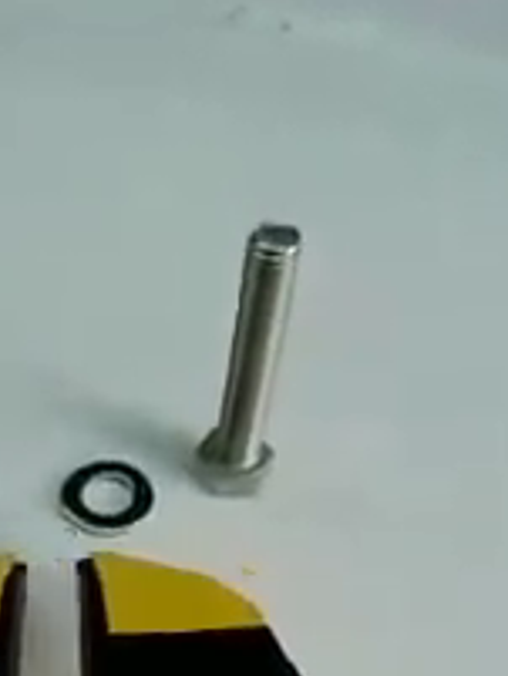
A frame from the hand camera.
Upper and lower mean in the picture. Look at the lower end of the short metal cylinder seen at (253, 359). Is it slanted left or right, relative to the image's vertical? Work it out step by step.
Ends: lower (224, 493); upper (277, 224)
Result: Left
